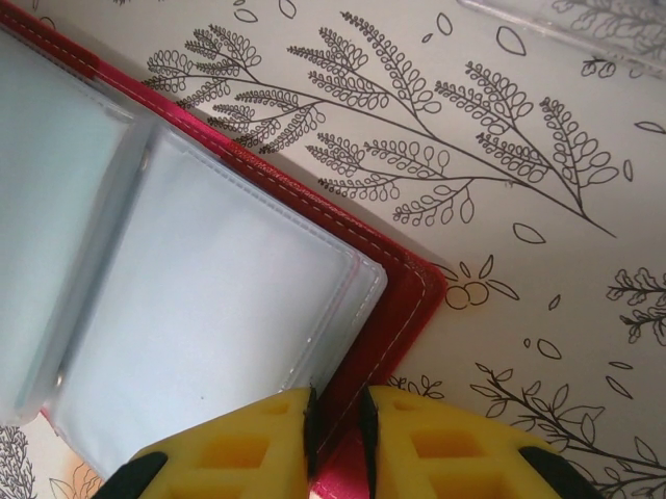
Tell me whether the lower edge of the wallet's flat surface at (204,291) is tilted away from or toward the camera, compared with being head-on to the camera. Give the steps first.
Normal (right, down, forward): x=-0.32, y=0.11, z=-0.94
Result: away from the camera
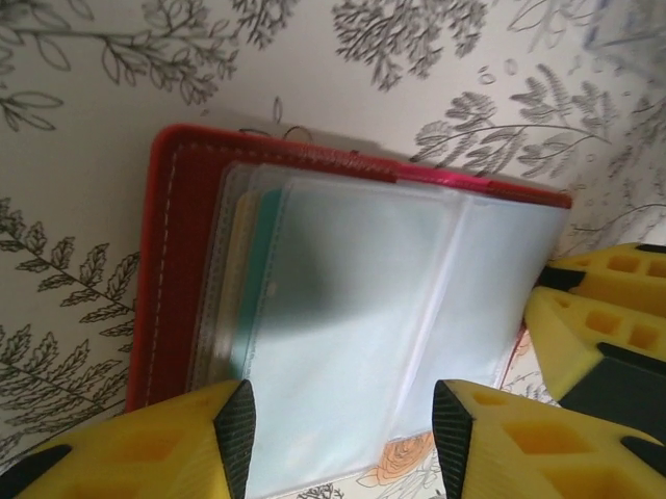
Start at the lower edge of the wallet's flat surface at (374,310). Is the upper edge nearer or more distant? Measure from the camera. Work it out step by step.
Normal (right, down, forward): x=0.54, y=0.37, z=-0.76
Result: nearer
